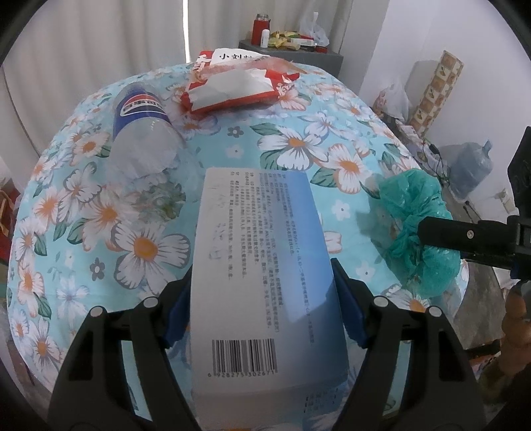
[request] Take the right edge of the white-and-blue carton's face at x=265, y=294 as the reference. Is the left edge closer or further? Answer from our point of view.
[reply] closer
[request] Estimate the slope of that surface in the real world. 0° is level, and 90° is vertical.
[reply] 5 degrees
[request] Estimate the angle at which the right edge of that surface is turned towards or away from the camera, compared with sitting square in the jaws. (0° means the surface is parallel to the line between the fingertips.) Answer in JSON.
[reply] {"direction": "away", "degrees": 9}
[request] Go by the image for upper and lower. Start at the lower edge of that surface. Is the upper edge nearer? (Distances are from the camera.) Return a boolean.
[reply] false
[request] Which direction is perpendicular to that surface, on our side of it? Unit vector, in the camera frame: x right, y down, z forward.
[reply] (0.17, -0.58, -0.80)
